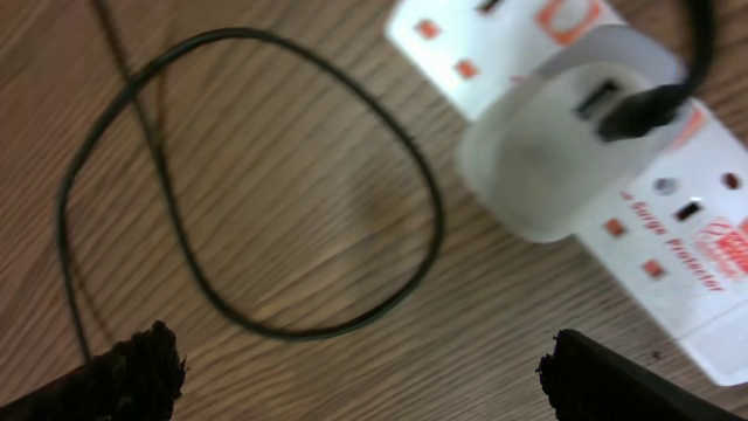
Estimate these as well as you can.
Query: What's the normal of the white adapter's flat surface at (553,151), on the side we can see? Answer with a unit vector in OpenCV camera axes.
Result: (-0.29, 0.21, -0.94)
